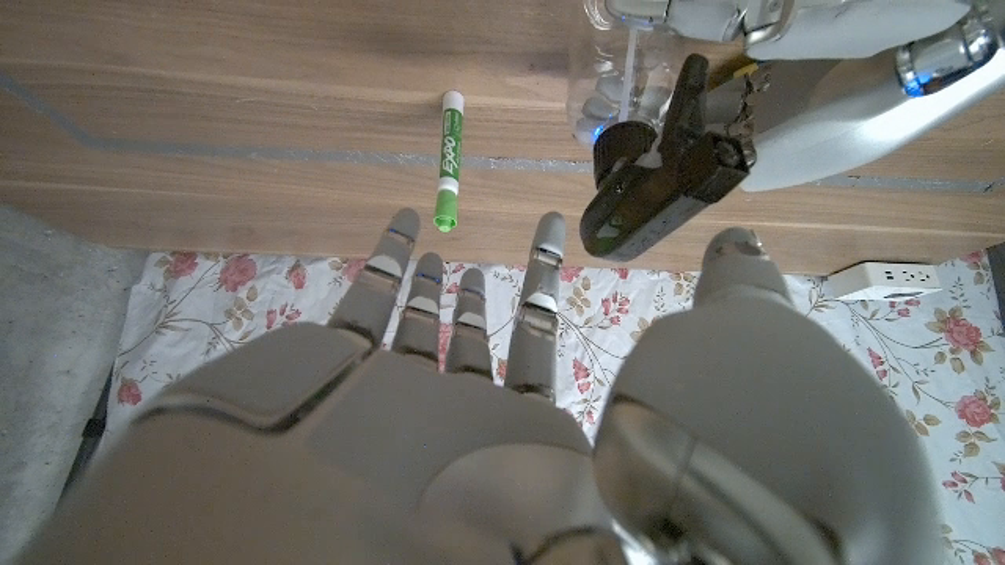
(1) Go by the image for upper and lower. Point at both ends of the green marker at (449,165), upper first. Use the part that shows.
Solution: (455,91) and (445,231)
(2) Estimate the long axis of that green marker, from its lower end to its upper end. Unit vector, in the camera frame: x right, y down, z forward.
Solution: (0.02, -0.94, 0.34)
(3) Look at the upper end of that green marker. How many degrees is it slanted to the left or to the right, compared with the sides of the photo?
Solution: right by 4°
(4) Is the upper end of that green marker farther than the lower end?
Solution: yes
